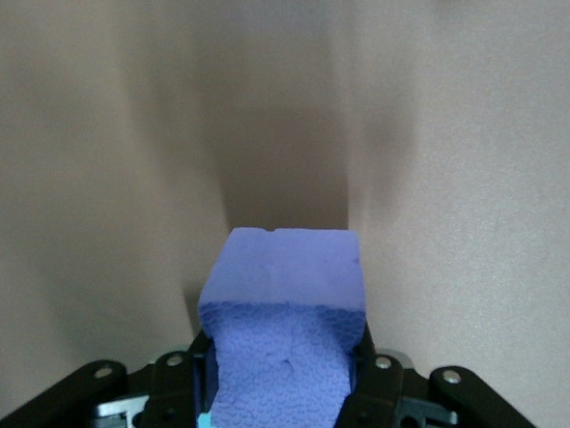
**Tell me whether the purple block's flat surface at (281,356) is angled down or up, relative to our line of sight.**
down

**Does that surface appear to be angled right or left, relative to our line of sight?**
left

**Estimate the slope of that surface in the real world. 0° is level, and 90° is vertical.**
10 deg

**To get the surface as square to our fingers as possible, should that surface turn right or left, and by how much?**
turn it right by 3 deg

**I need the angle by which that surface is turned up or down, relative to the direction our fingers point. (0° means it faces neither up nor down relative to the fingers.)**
down by 12 deg

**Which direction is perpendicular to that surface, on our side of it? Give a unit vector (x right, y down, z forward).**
(-0.11, 0.32, -0.94)

